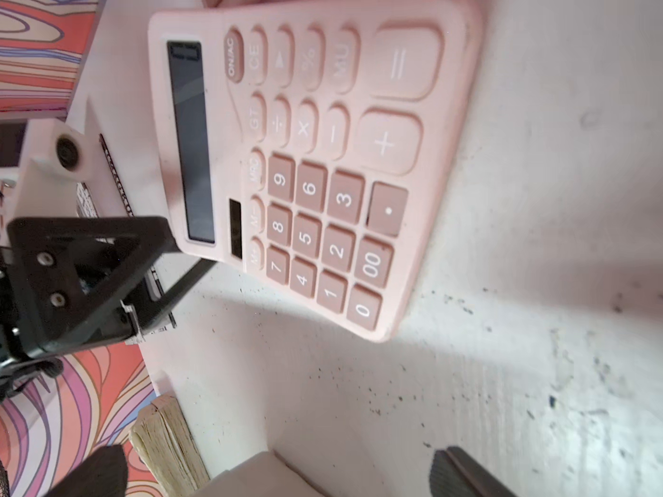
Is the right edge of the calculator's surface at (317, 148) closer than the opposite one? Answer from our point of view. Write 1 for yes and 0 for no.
1
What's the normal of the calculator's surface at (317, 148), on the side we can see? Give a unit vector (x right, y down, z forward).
(-0.47, 0.30, -0.83)
